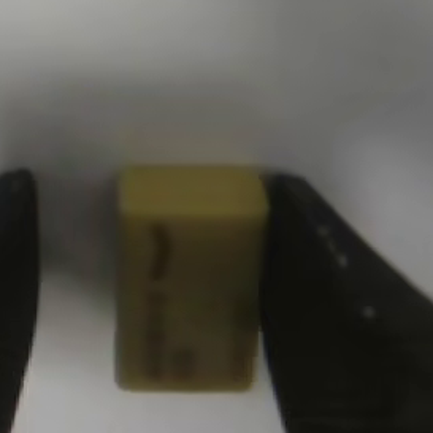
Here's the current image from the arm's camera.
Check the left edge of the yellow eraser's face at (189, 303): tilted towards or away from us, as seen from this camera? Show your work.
Normal (right, down, forward): (0.14, 0.57, -0.81)
Result: Towards us

